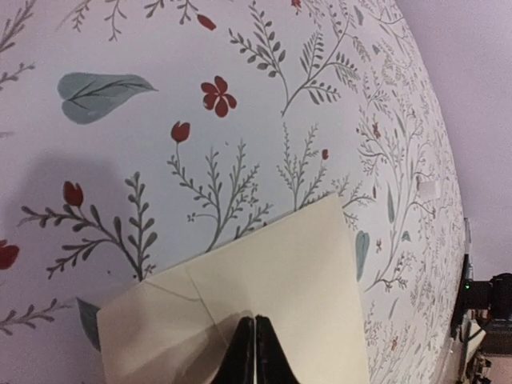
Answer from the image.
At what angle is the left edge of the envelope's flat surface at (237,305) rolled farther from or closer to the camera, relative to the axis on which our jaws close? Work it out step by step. Normal (right, down, forward): (0.64, -0.11, -0.76)
Line between the fingertips: (1.00, 0.00, 0.00)
Result: 40 deg closer.
